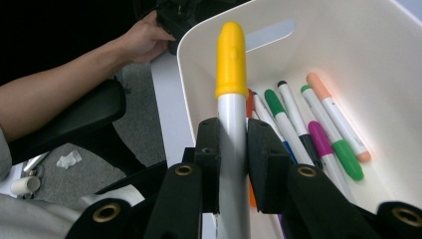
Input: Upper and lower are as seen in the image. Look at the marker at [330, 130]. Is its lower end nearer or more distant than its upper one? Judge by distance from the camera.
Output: Nearer
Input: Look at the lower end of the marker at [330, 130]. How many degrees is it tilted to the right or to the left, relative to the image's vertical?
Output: 31° to the right
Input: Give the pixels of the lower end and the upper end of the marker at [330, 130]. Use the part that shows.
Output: [360, 179] and [303, 86]
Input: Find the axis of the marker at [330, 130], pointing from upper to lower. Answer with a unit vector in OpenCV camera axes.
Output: (0.23, 0.82, -0.52)
